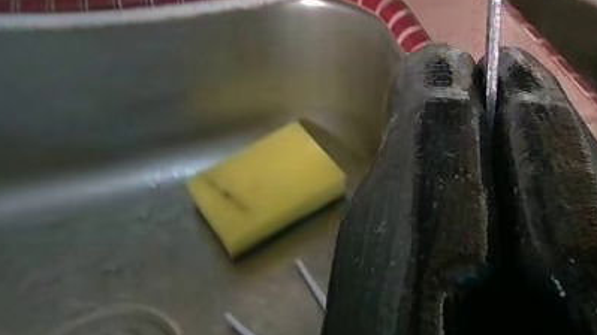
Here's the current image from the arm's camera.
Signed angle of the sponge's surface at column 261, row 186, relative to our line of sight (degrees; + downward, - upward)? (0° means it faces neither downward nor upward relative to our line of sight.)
-31
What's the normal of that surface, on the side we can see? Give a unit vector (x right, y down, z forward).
(-0.09, -0.53, -0.85)
